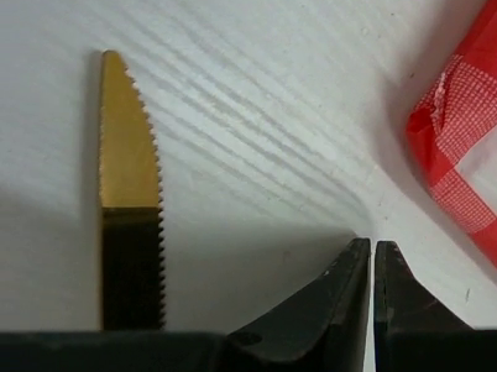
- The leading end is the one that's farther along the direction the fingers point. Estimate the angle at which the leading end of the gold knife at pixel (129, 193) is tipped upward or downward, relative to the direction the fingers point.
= upward by 52 deg
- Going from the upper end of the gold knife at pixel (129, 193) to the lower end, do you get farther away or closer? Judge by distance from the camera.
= farther away
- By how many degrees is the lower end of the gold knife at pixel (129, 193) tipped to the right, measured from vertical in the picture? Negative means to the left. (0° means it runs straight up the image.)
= 4
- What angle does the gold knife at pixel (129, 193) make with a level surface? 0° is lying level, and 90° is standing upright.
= 1 deg
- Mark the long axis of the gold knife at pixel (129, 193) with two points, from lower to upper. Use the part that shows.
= (140, 331) and (118, 51)
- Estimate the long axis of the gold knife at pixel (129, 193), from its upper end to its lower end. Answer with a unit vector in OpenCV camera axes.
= (0.02, 0.98, 0.21)
